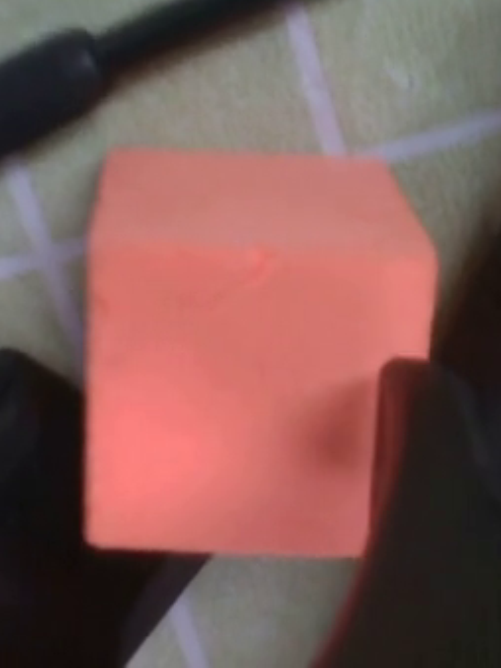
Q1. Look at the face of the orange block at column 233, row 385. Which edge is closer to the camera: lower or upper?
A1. The upper edge

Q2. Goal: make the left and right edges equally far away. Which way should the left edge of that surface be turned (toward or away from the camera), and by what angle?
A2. Turn it away from the camera by 3°

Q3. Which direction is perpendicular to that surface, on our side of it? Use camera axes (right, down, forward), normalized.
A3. x=0.05, y=0.37, z=-0.93

